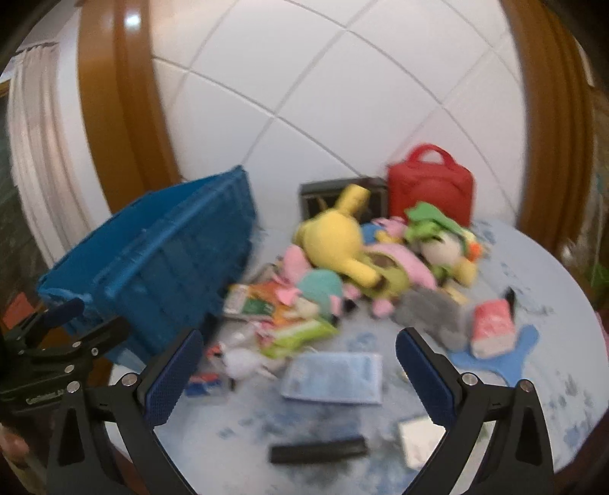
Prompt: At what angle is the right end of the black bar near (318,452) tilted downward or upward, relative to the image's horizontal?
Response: 6° upward

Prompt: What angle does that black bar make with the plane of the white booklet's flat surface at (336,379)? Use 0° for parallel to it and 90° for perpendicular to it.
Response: 0°

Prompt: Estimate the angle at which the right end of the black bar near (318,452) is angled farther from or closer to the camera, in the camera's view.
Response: 6° closer to the camera

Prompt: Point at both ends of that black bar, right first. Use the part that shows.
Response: (367,445) and (268,455)

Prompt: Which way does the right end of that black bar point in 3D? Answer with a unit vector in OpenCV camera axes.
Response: (0.98, -0.17, -0.03)

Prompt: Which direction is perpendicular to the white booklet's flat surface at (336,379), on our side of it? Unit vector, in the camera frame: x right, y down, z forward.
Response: (-0.16, -0.84, -0.52)

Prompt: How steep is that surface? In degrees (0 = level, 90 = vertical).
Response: 0°

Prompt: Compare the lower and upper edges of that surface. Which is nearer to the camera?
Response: The lower edge

